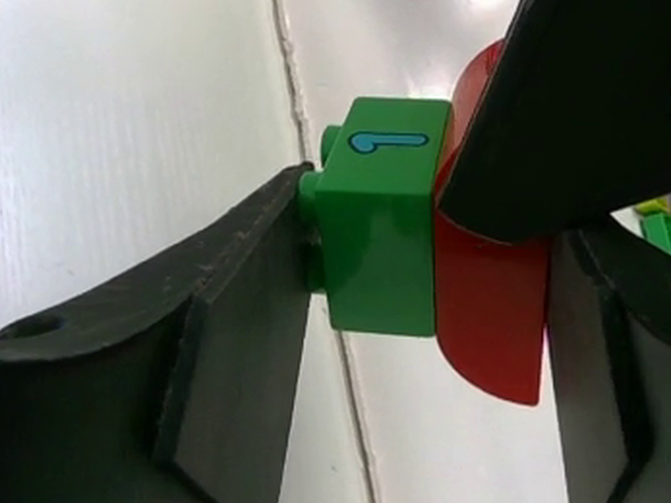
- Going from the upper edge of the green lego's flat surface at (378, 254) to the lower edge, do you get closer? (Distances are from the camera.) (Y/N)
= N
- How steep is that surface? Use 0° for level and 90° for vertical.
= 80 degrees.
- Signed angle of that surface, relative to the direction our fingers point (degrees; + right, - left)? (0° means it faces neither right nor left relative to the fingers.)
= -9
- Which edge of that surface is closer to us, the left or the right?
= Right.
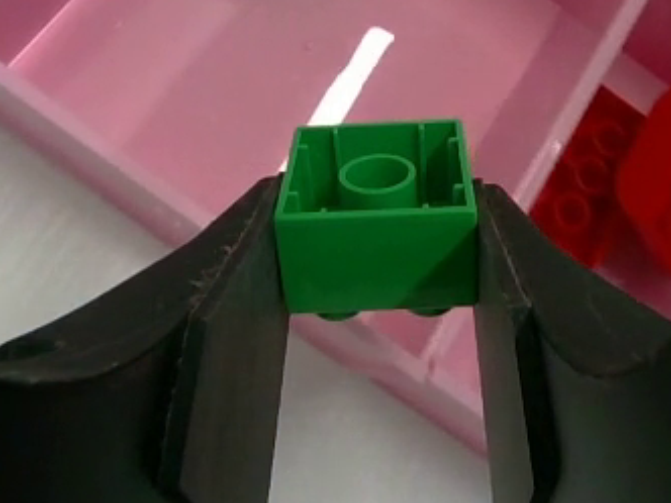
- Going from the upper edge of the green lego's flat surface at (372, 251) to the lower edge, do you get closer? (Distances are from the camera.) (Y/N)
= N
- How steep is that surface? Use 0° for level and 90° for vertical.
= 45 degrees.
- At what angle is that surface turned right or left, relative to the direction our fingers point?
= Right by 1 degree.
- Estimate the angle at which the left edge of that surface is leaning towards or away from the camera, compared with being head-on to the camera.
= Away by 2 degrees.
